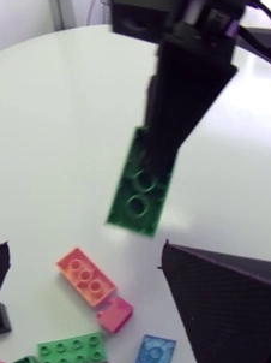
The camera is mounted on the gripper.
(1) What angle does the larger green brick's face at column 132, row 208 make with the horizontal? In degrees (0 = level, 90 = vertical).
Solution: 39°.
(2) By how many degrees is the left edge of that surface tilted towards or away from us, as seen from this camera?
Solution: 7° towards us.
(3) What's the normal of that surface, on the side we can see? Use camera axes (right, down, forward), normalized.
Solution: [0.13, 0.00, -0.99]
